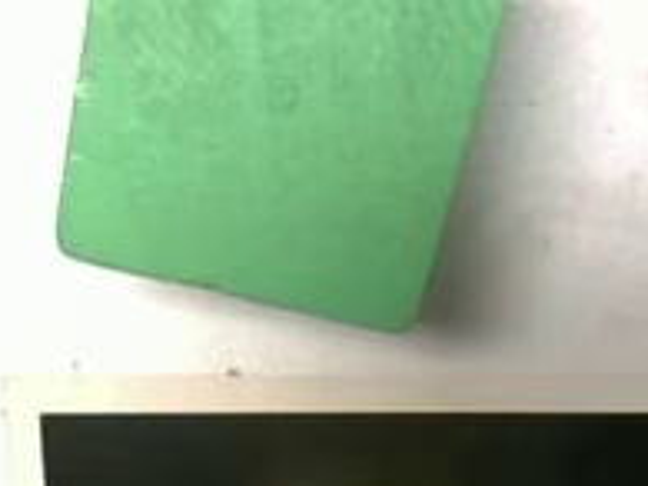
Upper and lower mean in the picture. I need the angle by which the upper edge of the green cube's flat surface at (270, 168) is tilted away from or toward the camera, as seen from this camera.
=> toward by 4 degrees
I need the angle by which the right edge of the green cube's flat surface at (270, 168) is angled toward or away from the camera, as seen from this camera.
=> toward by 3 degrees
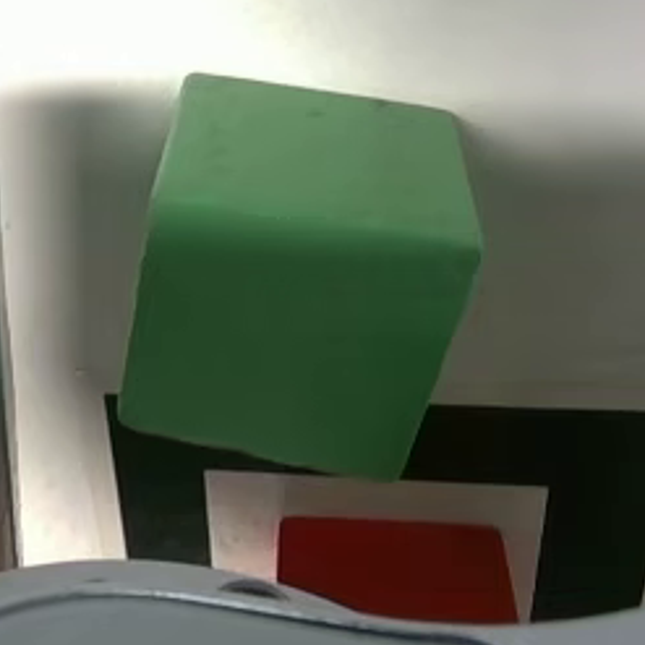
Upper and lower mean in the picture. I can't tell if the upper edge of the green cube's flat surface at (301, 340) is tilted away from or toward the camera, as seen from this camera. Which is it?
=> toward
